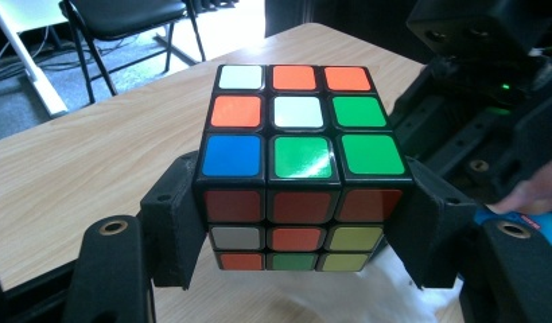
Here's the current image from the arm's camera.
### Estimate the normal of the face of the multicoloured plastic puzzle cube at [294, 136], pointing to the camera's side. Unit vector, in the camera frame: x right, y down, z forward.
[0.05, -0.62, -0.78]

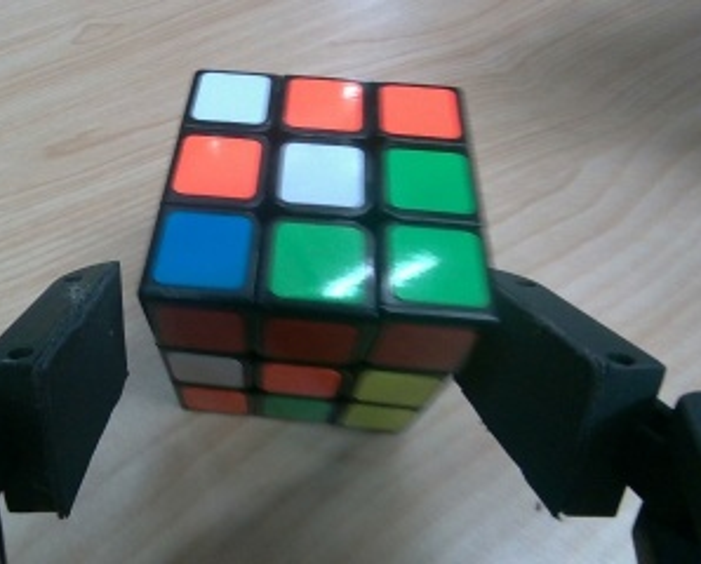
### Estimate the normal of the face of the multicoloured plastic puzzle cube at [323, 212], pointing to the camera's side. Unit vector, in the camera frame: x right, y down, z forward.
[0.17, -0.51, -0.84]

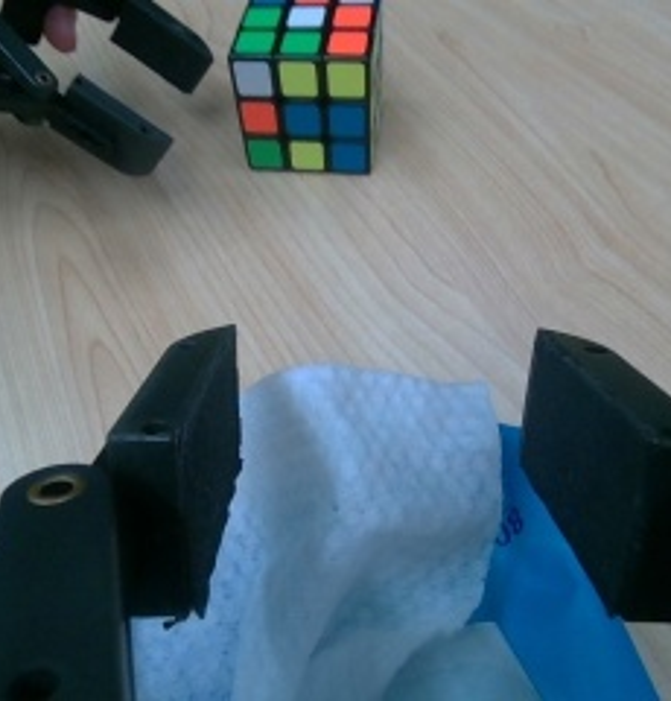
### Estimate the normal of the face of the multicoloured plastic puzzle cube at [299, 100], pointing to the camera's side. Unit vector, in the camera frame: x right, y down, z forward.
[-0.13, 0.82, -0.56]

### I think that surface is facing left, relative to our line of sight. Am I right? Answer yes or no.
yes

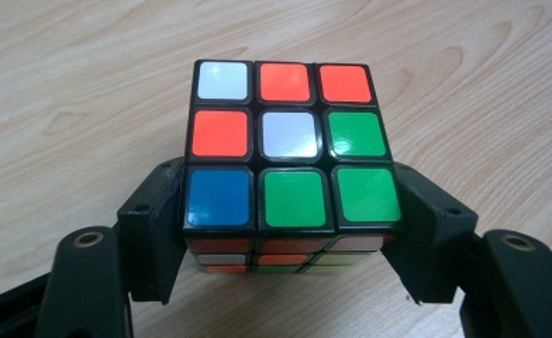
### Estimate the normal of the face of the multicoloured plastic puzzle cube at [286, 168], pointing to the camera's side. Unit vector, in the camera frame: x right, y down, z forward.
[0.10, -0.41, -0.91]

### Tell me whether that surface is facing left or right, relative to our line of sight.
right

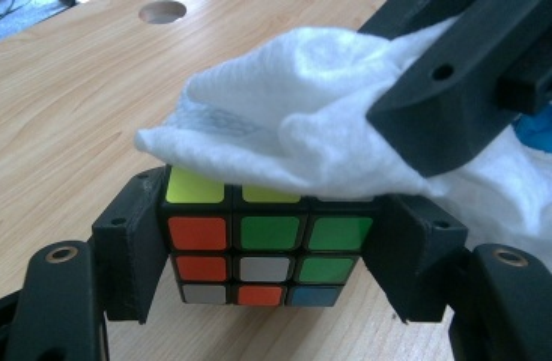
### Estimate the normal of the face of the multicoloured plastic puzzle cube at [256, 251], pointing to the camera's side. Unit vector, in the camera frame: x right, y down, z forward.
[0.08, 0.66, -0.75]

